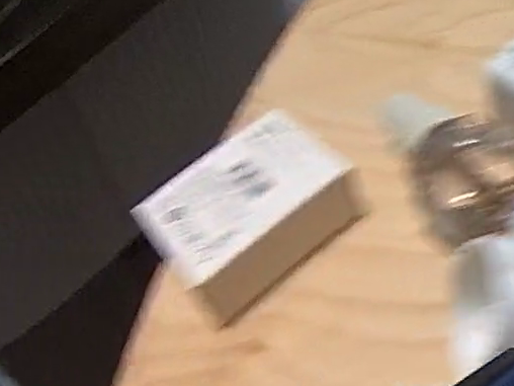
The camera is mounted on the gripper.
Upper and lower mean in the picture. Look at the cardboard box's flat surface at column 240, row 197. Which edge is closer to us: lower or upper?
lower

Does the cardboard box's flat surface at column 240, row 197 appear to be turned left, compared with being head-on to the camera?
yep

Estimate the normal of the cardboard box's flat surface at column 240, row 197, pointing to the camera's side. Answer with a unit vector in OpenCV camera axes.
[-0.30, -0.68, -0.67]

